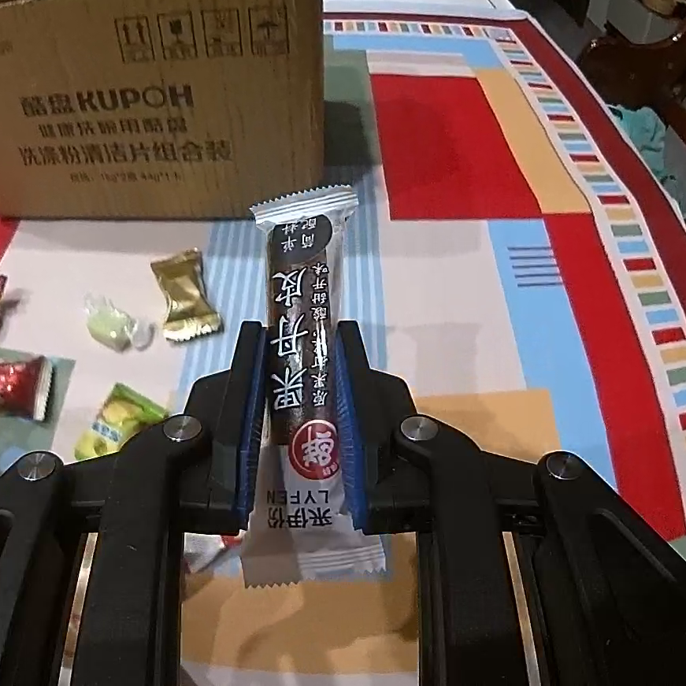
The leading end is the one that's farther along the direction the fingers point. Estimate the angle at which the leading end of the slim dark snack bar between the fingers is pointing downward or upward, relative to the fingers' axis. 36 degrees up
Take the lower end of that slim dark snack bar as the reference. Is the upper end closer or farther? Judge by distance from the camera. Farther
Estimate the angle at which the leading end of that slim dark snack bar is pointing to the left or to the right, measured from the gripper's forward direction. 1 degree left
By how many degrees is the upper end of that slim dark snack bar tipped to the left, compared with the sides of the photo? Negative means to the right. 1
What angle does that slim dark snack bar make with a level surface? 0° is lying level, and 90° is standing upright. 7 degrees
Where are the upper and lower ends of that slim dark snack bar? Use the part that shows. 298,186 and 307,586
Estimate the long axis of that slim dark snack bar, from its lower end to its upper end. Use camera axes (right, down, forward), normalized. [-0.06, -0.92, 0.38]
